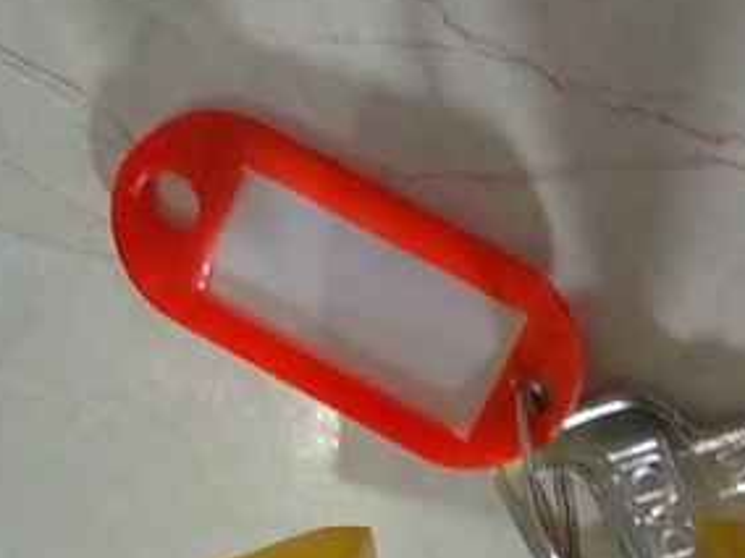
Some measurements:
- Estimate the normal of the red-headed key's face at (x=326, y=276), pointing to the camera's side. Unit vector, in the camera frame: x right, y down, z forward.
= x=-0.27, y=0.35, z=-0.90
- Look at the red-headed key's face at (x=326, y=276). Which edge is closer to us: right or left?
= Right
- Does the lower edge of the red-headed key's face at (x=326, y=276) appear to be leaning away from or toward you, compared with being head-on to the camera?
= Away
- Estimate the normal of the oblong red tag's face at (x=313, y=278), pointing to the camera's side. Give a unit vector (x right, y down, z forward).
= x=-0.26, y=0.35, z=-0.90
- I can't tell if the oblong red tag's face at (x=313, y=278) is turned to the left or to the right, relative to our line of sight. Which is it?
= Left
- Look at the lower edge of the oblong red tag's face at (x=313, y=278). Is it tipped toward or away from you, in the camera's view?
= Away
